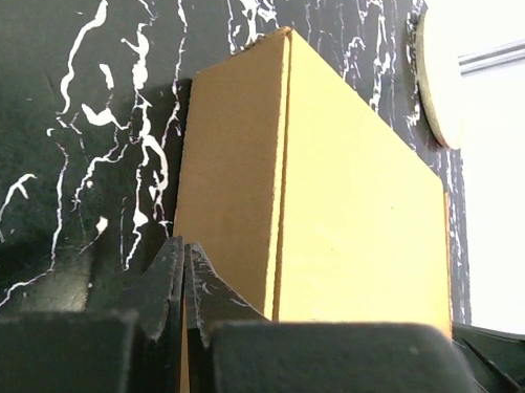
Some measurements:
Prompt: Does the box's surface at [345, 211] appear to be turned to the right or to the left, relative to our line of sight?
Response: Right

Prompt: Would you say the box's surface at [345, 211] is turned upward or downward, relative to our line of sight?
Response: Up

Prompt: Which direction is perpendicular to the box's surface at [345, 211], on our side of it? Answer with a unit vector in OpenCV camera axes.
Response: (0.83, -0.16, -0.54)

